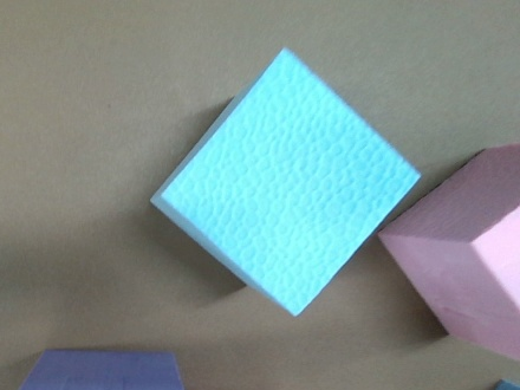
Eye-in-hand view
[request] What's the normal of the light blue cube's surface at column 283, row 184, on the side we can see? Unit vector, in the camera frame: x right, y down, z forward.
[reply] [0.25, -0.02, -0.97]
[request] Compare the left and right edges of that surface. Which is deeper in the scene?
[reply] right
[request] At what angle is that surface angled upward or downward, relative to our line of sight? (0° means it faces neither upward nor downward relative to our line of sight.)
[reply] up by 2°
